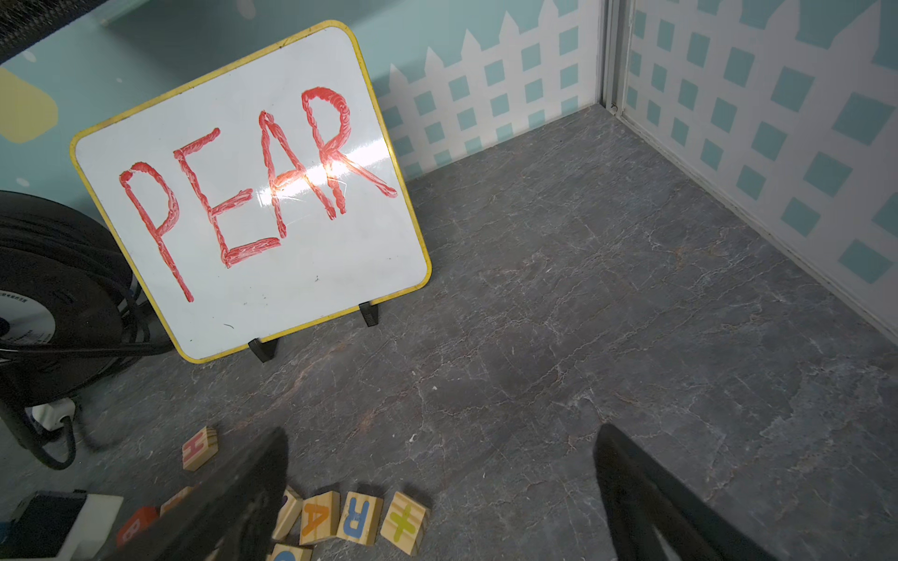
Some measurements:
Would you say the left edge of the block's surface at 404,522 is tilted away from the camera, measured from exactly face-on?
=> Yes.
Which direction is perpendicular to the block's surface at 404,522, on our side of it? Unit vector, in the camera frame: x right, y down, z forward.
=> [-0.29, -0.59, -0.75]
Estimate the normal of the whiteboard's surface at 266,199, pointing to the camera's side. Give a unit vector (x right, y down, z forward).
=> [0.00, 0.28, -0.96]
